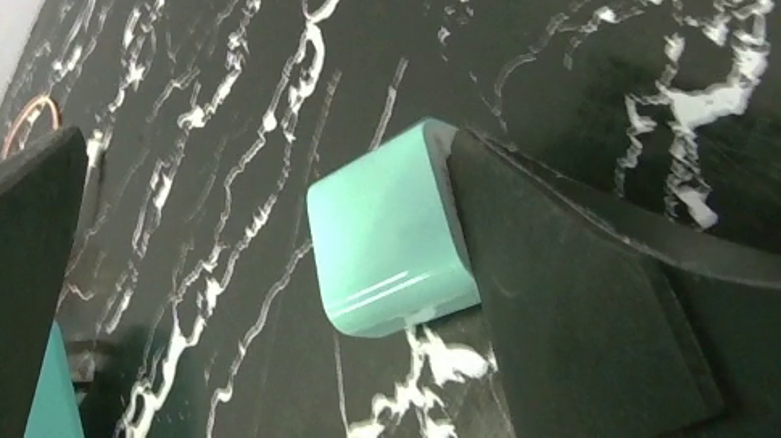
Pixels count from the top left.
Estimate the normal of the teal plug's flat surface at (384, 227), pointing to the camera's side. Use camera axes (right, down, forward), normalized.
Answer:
(-0.60, -0.12, -0.79)
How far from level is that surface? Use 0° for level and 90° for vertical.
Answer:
4°
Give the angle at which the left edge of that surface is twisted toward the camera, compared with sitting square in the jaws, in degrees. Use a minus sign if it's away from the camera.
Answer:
-46
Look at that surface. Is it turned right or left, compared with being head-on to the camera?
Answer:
left
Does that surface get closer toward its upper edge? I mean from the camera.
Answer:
no
